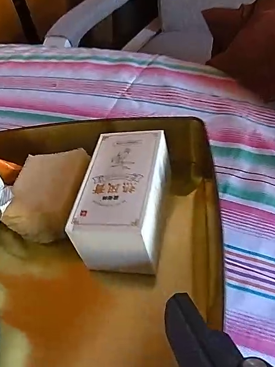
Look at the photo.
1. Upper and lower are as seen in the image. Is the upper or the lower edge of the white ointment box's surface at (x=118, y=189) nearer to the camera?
lower
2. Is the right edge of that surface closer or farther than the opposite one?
closer
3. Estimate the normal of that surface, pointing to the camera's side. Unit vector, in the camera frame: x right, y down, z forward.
(-0.21, -0.68, -0.70)
